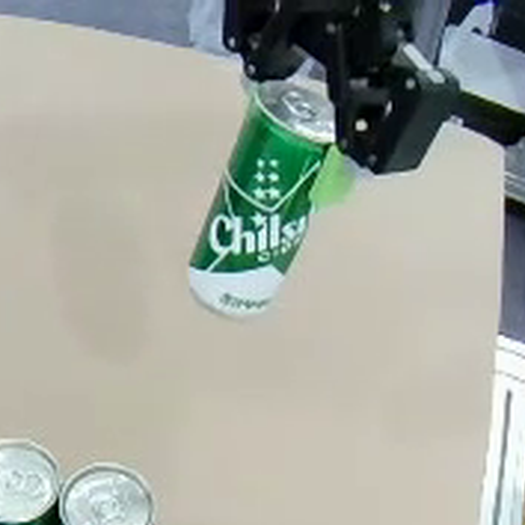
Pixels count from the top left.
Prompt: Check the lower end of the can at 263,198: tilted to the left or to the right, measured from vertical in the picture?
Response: Left

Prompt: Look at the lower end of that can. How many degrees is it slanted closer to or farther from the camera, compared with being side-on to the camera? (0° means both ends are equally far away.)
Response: Farther by 31°

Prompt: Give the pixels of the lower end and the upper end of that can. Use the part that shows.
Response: 222,312 and 303,84

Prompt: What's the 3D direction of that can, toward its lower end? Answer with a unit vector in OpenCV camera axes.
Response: [-0.31, 0.77, 0.56]

